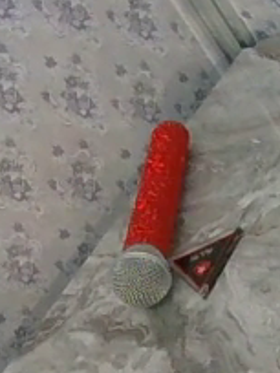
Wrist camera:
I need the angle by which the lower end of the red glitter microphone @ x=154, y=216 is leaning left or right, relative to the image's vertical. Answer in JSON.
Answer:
{"direction": "left", "degrees": 12}
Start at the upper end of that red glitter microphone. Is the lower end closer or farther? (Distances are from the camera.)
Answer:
Closer
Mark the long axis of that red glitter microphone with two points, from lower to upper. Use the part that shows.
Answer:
x=135, y=306 and x=174, y=121
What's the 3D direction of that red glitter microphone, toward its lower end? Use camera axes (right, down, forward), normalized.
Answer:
[-0.14, 0.60, -0.79]
